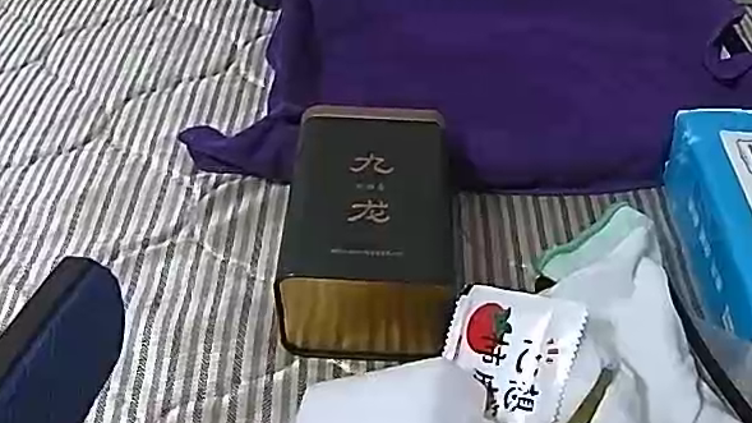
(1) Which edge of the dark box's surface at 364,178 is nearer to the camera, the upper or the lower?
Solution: Lower
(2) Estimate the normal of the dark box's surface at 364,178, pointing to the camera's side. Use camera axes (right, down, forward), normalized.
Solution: (0.01, -0.69, -0.72)
